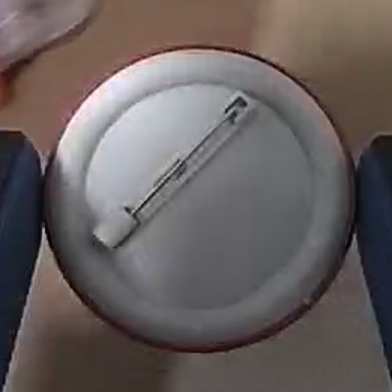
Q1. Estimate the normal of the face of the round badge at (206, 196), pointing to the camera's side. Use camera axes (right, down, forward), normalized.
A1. (-0.11, -0.12, -0.99)

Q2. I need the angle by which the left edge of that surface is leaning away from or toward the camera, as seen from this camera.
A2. 6° away.

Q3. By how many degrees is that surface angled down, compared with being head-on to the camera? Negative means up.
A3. -7

